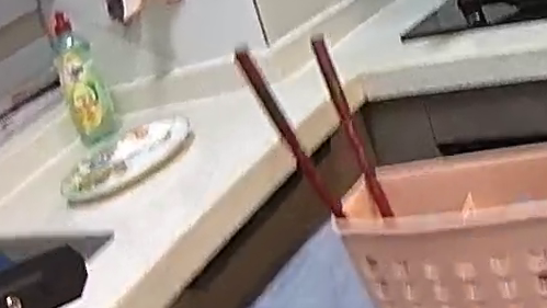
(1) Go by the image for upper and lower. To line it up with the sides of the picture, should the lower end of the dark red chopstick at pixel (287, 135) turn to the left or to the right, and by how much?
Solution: turn it to the left by 31 degrees
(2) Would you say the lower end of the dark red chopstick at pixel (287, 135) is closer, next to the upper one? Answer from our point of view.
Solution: no
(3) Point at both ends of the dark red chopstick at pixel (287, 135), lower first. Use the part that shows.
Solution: (340, 220) and (238, 48)
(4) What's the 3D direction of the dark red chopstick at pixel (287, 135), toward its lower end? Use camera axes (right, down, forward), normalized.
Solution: (0.53, 0.82, 0.23)
